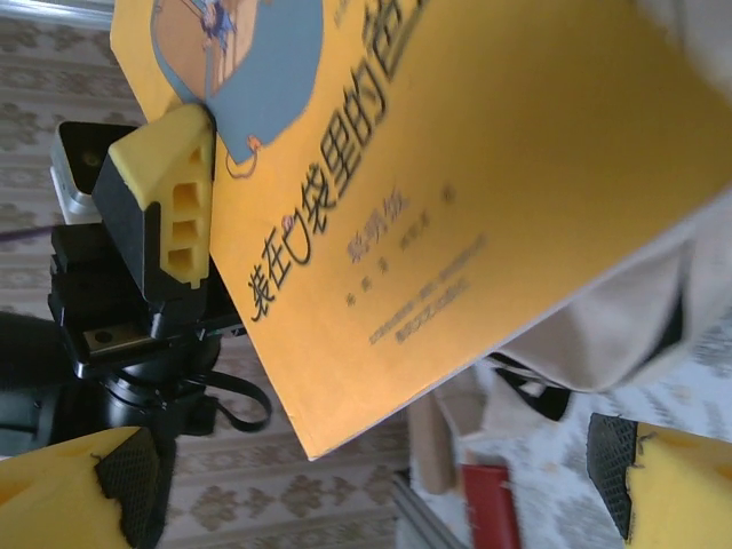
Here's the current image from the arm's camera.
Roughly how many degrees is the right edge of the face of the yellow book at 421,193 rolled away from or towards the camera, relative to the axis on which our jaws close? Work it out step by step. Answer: Normal (right, down, forward): x=-0.71, y=0.16, z=-0.69
Line between the fingertips: x=1.00, y=-0.02, z=-0.01
Result: 45° towards
